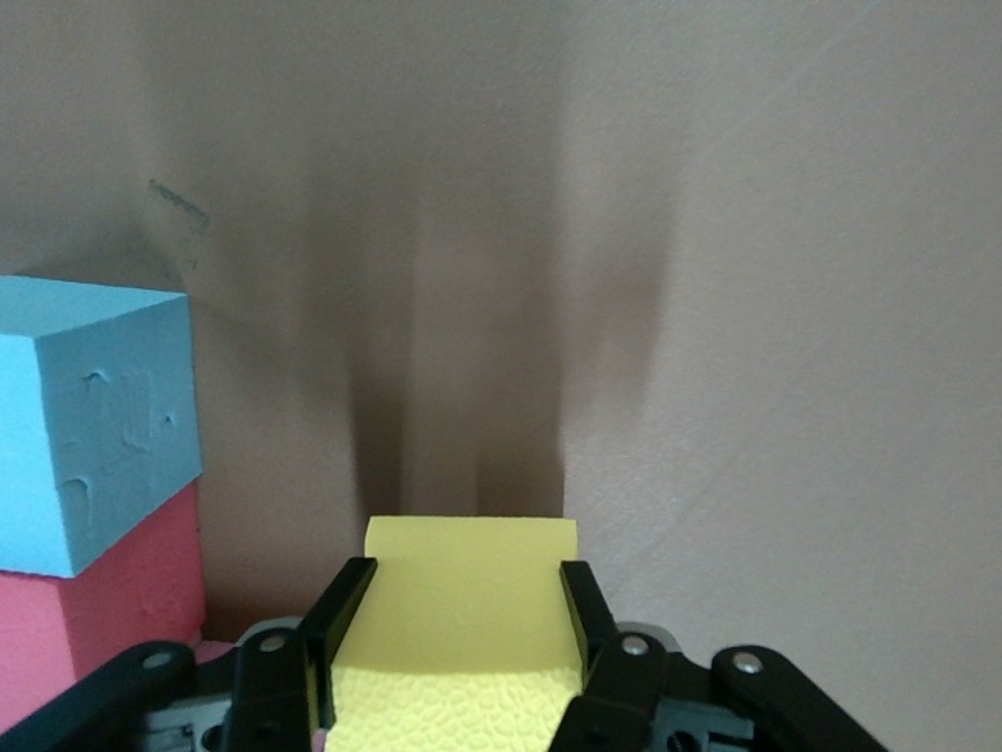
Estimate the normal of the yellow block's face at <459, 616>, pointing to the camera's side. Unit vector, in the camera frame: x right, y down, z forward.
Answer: x=0.02, y=-0.92, z=-0.38
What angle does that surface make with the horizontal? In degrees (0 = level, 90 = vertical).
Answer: 84 degrees
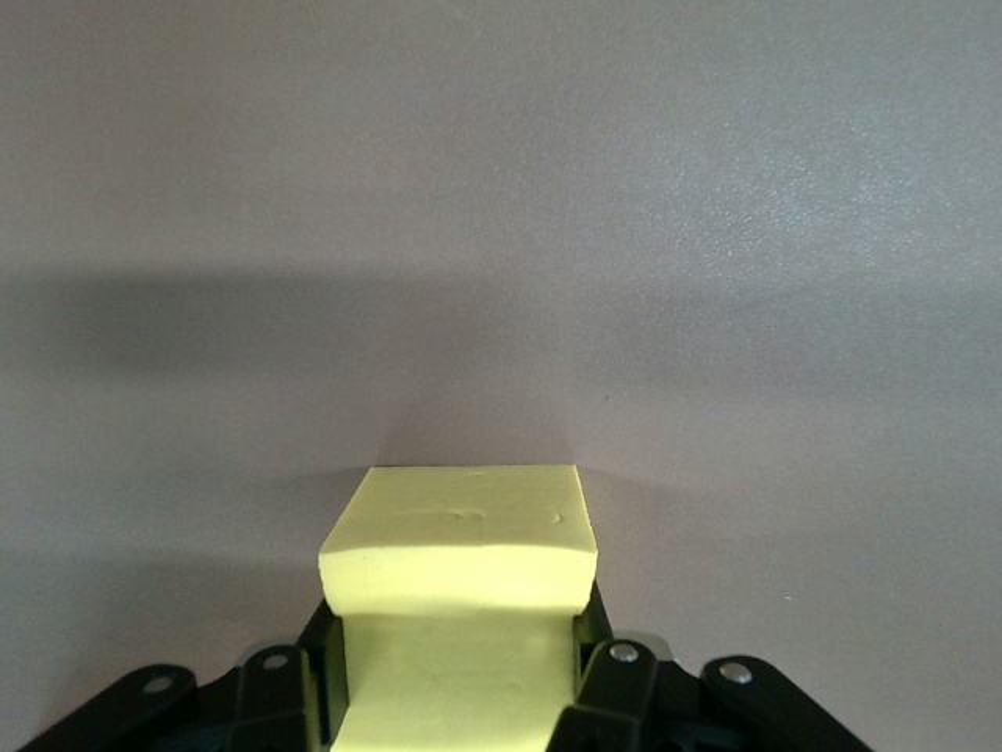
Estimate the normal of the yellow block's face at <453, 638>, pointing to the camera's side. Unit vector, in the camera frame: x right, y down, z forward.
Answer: x=0.01, y=0.13, z=-0.99
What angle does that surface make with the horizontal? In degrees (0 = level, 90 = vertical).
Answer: 4 degrees
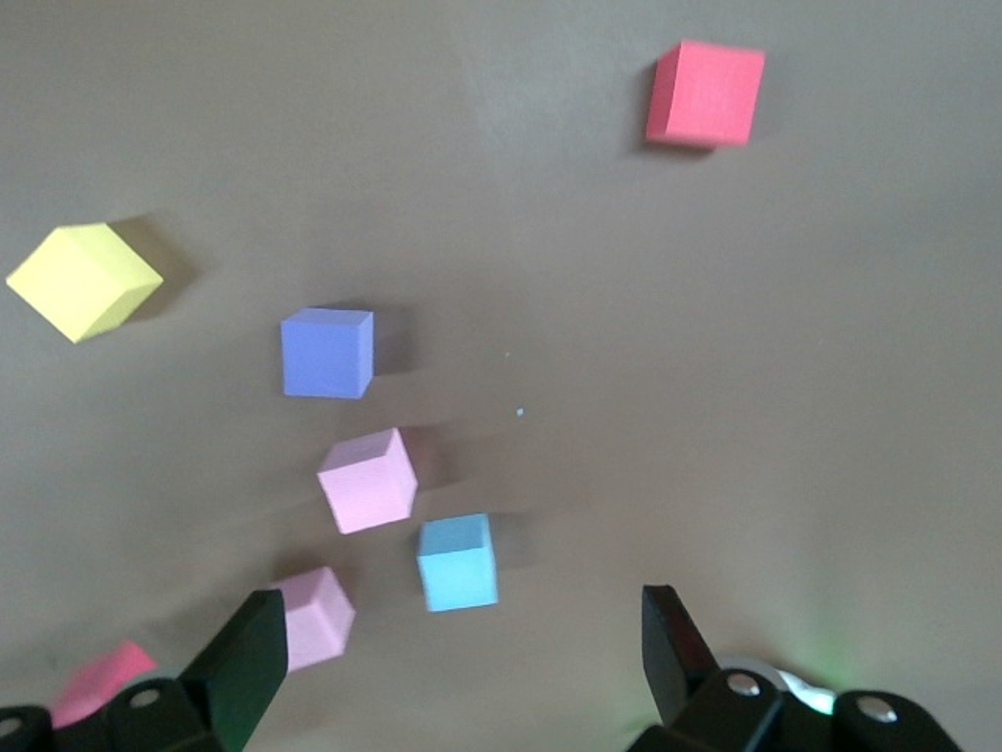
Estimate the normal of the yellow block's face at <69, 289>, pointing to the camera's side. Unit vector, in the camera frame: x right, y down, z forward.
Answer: x=0.04, y=0.31, z=-0.95
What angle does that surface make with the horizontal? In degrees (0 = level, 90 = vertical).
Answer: 1 degree
